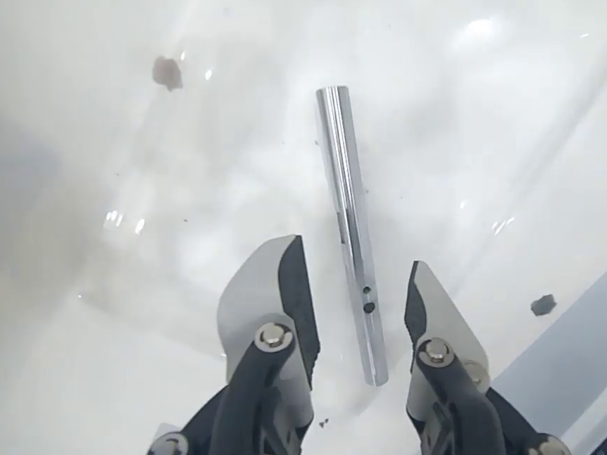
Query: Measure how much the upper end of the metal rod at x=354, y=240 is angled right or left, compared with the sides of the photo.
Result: 9 deg left
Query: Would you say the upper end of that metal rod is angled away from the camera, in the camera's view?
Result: No
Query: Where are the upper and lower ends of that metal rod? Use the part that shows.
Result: x=330, y=86 and x=377, y=386
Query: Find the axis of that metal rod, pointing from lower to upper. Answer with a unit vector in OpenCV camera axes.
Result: (-0.19, -0.97, -0.18)
